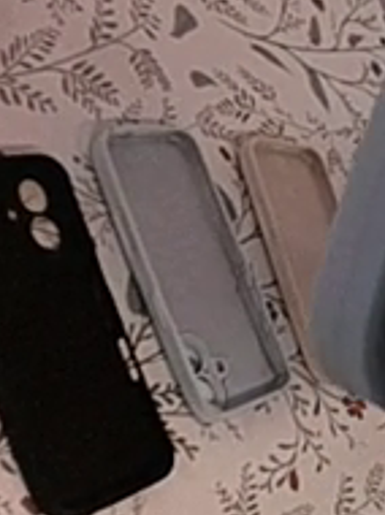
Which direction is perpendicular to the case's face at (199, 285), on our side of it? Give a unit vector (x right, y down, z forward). x=0.65, y=-0.39, z=-0.65
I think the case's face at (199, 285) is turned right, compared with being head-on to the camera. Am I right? Yes
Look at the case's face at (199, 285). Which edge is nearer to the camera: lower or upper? The lower edge
